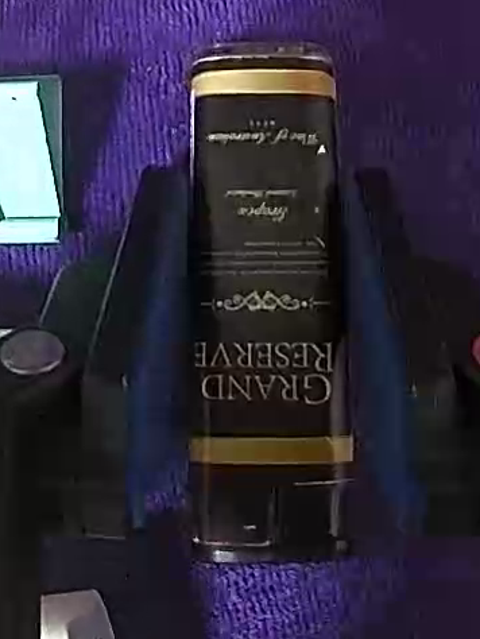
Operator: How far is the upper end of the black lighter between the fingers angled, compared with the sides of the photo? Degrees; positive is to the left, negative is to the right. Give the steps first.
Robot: Ends: upper (x=258, y=45); lower (x=273, y=561)
Result: 2
